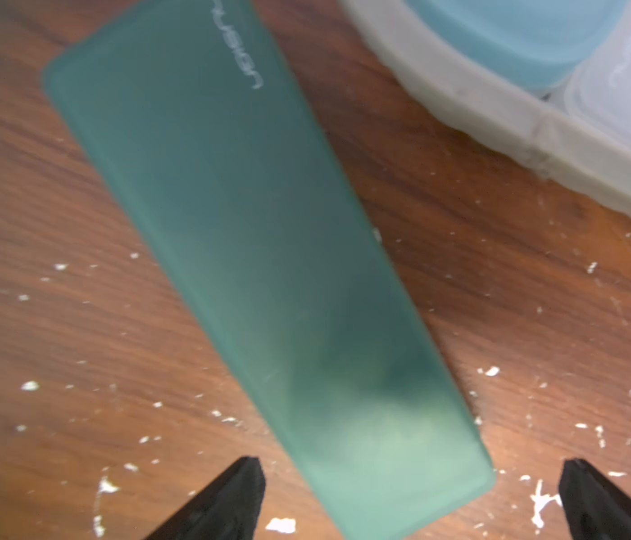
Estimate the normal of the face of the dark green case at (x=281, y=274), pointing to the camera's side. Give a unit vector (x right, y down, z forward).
x=-0.25, y=0.12, z=-0.96
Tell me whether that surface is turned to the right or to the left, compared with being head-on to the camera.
Left.
